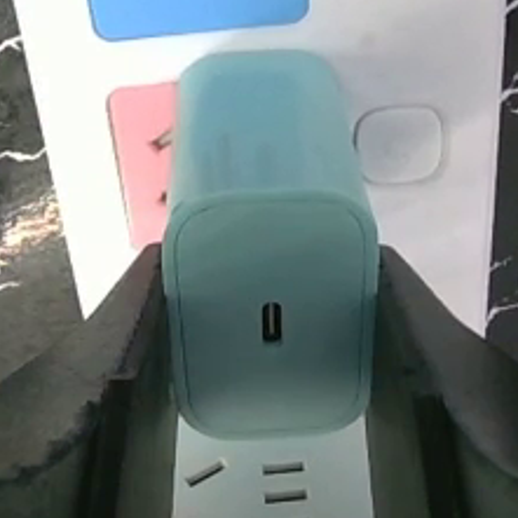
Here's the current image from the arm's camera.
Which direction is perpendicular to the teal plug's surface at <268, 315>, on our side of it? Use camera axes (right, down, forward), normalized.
[-0.03, 0.59, -0.81]
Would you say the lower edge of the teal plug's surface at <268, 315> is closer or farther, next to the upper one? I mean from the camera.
farther
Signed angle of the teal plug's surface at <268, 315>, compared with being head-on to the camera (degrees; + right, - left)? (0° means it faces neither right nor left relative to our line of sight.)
-1
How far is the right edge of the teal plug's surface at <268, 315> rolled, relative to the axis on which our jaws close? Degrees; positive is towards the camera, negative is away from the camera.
0
